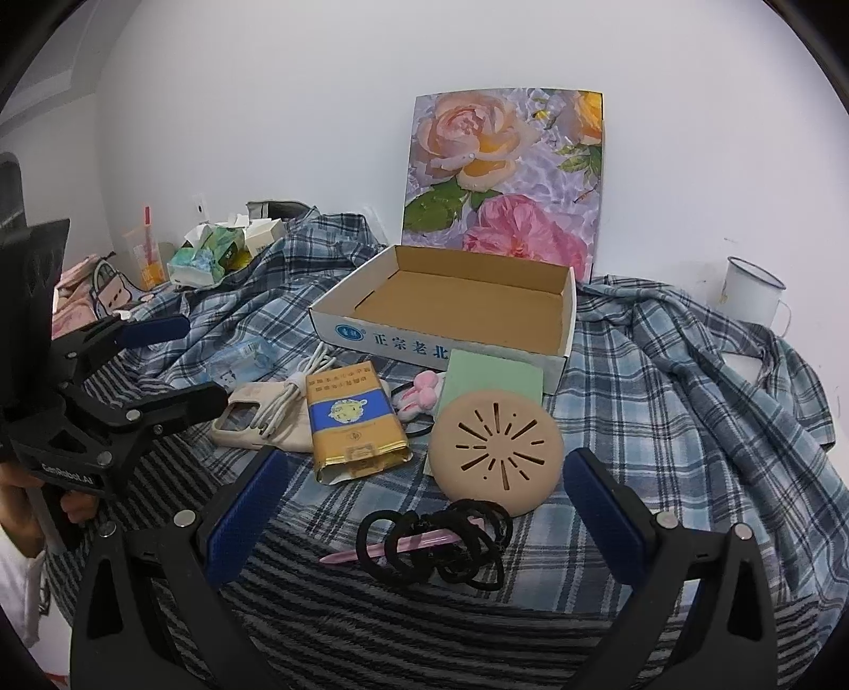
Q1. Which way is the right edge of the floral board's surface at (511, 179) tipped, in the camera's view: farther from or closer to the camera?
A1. closer

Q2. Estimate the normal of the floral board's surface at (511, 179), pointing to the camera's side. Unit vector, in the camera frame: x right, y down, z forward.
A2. x=-0.50, y=0.23, z=-0.84

